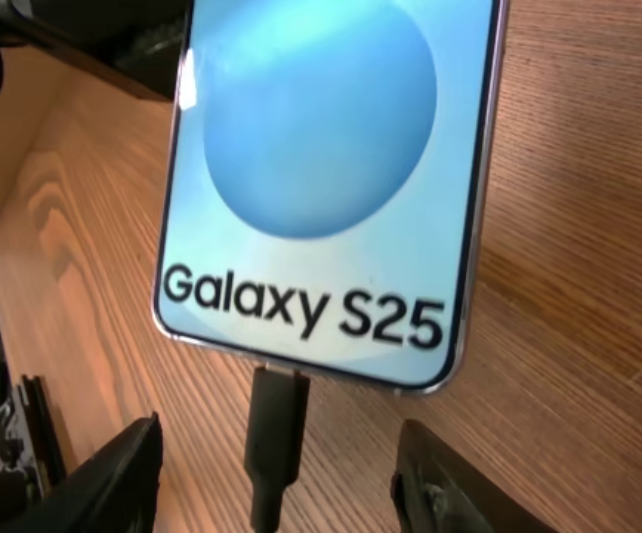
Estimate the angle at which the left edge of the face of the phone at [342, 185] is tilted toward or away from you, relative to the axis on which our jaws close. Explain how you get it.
Normal (right, down, forward): [-0.39, -0.06, -0.92]
Line between the fingertips: [1.00, 0.01, 0.08]
Result: 27 degrees away from me.
